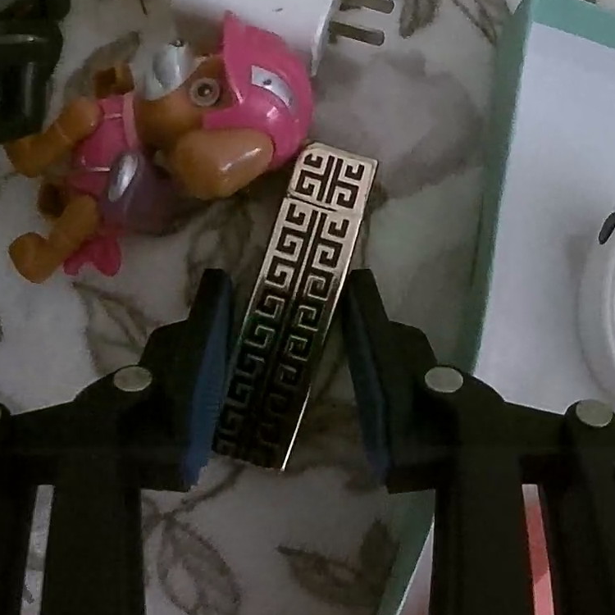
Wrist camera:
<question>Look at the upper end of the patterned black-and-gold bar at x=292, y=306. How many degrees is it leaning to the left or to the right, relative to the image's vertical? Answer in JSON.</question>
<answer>{"direction": "right", "degrees": 17}</answer>
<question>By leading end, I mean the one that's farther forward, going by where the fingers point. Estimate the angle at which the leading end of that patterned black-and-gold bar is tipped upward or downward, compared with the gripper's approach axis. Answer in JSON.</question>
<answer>{"direction": "up", "degrees": 57}</answer>
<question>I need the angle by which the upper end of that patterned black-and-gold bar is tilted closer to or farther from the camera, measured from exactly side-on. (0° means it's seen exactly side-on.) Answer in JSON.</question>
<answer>{"direction": "farther", "degrees": 1}</answer>
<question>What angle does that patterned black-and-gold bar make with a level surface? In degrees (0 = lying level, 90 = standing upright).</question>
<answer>1 deg</answer>
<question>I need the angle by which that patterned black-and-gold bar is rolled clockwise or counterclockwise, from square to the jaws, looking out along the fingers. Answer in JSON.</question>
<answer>{"direction": "CW", "degrees": 20}</answer>
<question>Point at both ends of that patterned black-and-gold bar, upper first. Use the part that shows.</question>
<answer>x=338, y=148 and x=242, y=460</answer>
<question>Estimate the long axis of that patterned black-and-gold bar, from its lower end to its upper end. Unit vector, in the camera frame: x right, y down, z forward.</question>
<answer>[0.28, -0.96, 0.02]</answer>
